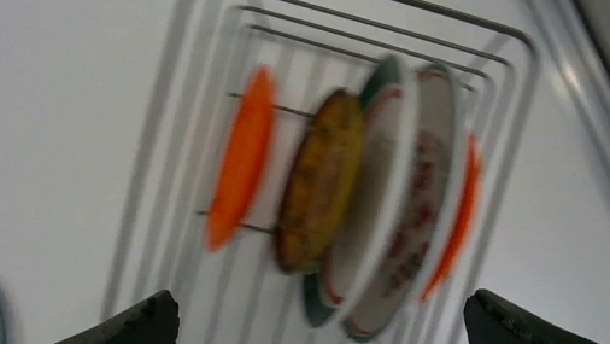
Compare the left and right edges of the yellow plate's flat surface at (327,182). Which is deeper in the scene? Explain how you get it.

Normal (right, down, forward): x=-0.91, y=-0.29, z=-0.29
Result: Left.

